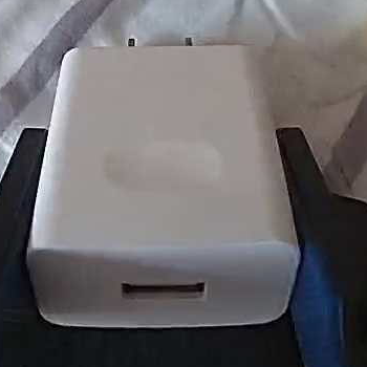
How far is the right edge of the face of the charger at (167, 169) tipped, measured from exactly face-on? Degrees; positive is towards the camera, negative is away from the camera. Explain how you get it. Normal (right, down, forward): (0.01, -0.65, -0.76)
Result: 1
